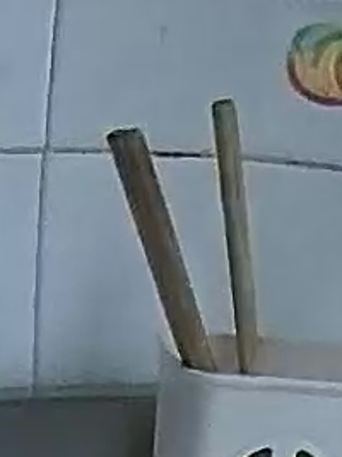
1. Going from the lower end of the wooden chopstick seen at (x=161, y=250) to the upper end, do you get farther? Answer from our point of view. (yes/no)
no
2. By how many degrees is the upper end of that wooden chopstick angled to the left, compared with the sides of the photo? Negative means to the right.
18
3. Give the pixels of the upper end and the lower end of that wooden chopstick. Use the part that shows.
(x=122, y=128) and (x=201, y=374)
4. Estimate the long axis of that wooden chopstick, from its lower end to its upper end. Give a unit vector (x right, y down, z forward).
(-0.25, -0.85, -0.46)
